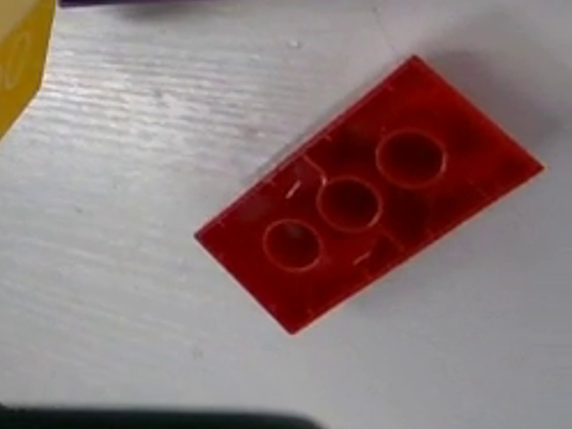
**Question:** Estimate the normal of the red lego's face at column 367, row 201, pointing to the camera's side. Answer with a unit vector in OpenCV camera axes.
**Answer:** x=-0.21, y=0.33, z=-0.92

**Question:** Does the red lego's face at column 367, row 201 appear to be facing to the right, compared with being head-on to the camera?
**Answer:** No.

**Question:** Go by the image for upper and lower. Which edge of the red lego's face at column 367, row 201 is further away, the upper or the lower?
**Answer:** Lower.

